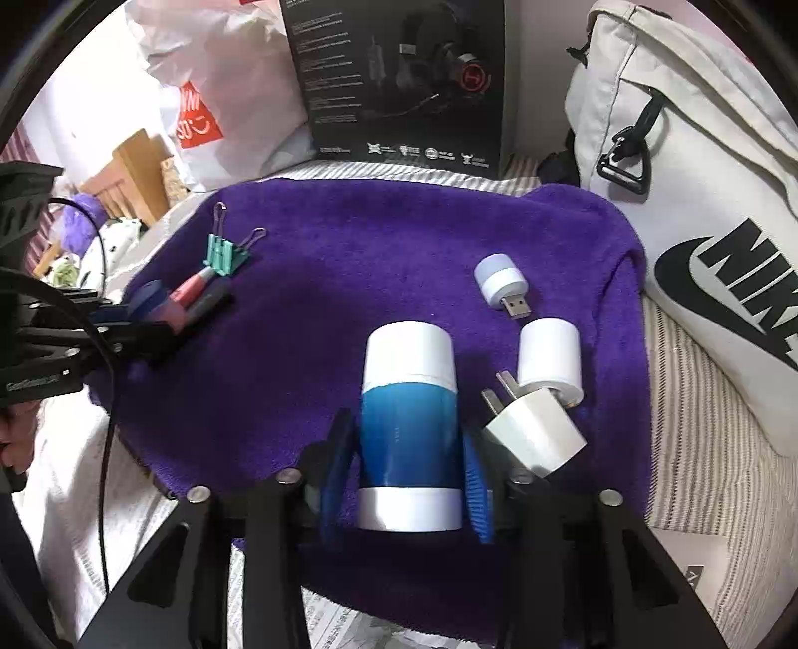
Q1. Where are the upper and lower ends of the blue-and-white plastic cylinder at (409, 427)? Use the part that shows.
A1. (407, 321) and (411, 532)

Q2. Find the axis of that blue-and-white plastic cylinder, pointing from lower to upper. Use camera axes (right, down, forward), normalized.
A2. x=0.00, y=-0.82, z=0.58

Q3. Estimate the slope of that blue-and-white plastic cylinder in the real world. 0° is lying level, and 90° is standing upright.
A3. 1°

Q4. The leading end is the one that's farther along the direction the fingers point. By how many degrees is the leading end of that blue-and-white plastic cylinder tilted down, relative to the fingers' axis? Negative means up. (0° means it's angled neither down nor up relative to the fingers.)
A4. -43

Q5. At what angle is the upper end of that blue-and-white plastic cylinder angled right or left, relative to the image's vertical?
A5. Left by 1°

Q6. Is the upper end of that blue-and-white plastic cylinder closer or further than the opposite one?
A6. Further

